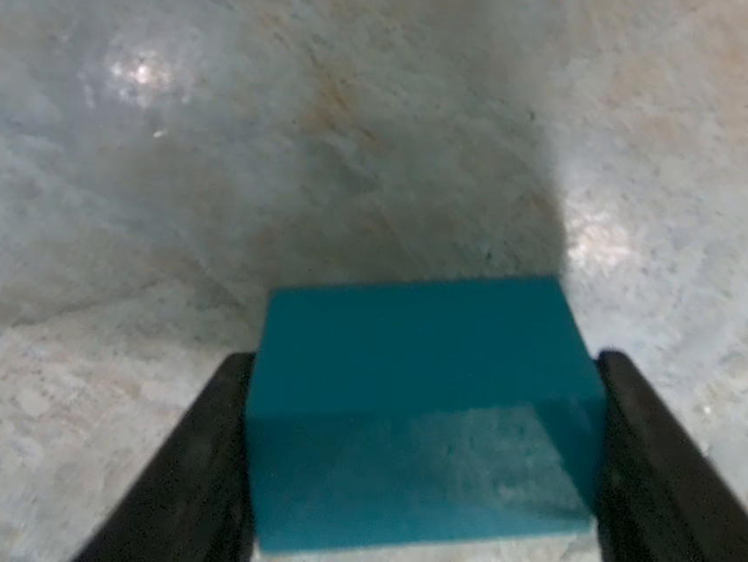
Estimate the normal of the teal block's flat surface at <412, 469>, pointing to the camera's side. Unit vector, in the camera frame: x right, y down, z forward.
x=0.00, y=0.51, z=-0.86
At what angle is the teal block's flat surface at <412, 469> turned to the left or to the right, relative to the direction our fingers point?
4 deg to the right
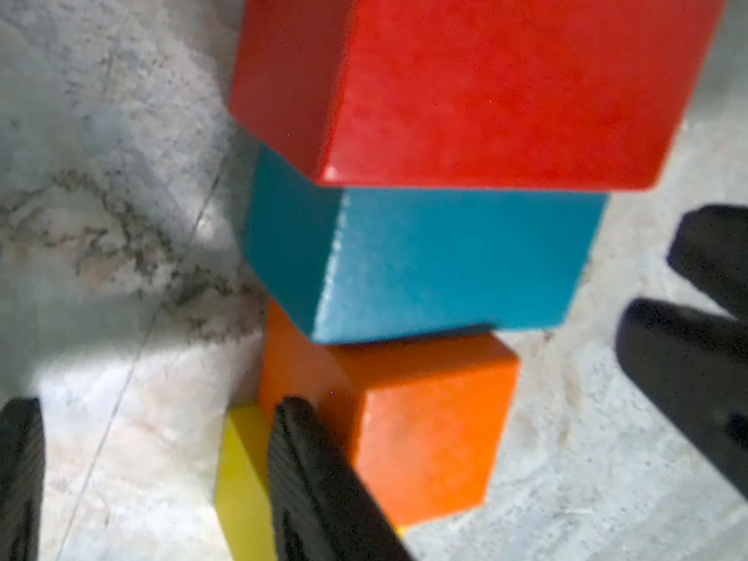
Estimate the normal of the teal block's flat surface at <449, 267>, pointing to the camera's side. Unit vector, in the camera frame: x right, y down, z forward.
x=0.54, y=0.51, z=-0.67
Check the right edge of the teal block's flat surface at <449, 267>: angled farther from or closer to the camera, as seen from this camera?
farther from the camera
